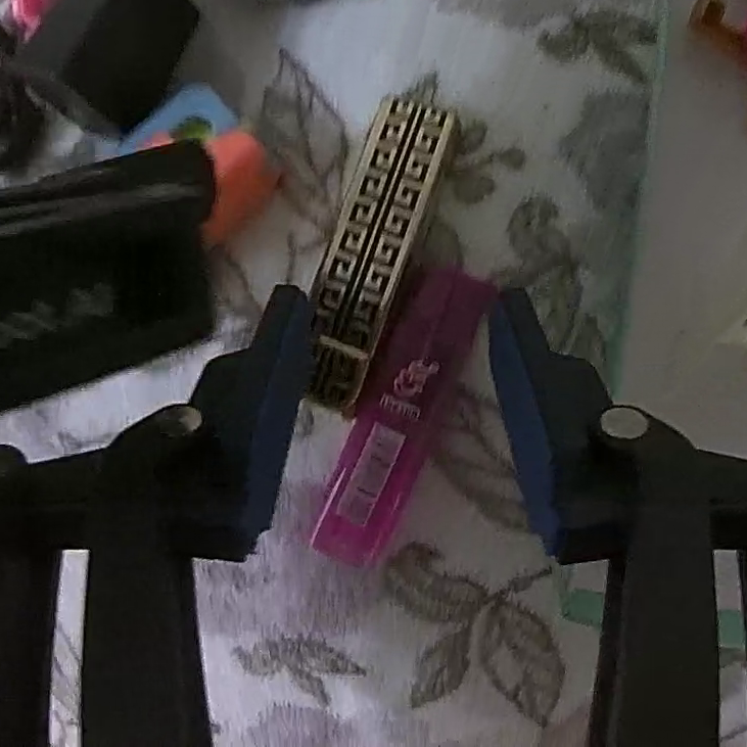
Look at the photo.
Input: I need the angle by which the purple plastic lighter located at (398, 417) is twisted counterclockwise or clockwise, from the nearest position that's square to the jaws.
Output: clockwise by 26°
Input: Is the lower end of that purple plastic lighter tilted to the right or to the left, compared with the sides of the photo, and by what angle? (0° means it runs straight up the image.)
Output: to the left by 23°
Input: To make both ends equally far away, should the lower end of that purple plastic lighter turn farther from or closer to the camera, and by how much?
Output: turn it closer to the camera by 8°
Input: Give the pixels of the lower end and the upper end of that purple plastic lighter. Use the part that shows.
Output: (334, 559) and (458, 271)
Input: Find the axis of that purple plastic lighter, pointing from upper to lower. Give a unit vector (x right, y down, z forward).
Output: [-0.38, 0.92, 0.08]
